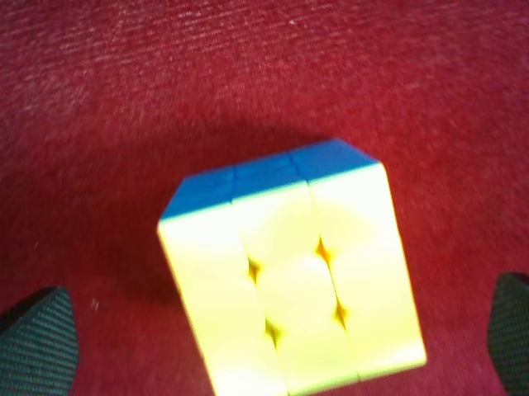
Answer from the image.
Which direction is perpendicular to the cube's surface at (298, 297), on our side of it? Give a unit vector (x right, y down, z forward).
[0.07, 0.25, -0.97]

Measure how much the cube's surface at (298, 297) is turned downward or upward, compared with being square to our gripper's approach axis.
9° upward.

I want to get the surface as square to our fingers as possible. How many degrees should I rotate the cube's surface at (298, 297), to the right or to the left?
Turn it 4° to the left.

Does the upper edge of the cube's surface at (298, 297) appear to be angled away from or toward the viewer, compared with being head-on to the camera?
Toward the viewer.

